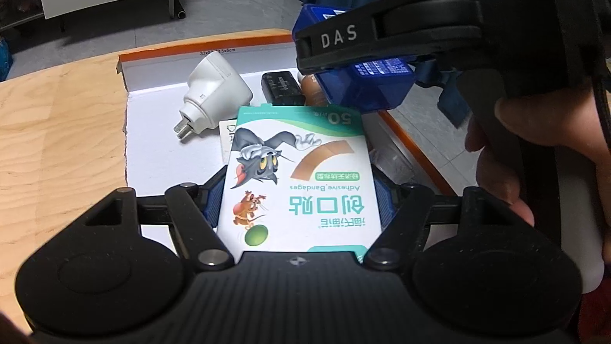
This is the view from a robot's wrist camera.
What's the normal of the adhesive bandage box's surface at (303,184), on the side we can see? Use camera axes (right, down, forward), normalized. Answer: x=0.03, y=-0.58, z=-0.81
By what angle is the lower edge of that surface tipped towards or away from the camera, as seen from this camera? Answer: Towards by 33 deg.
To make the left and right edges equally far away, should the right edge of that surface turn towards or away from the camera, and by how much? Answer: Turn it towards the camera by 2 deg.
